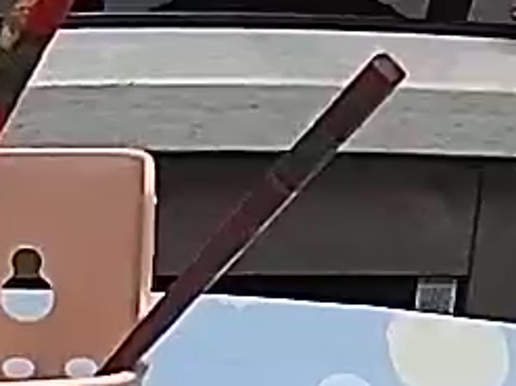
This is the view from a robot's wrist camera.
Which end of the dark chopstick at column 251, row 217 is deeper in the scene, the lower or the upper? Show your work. Ends: upper column 394, row 61; lower column 108, row 375
Axis, lower to upper (right, down, forward): [0.53, -0.60, -0.60]
Result: lower
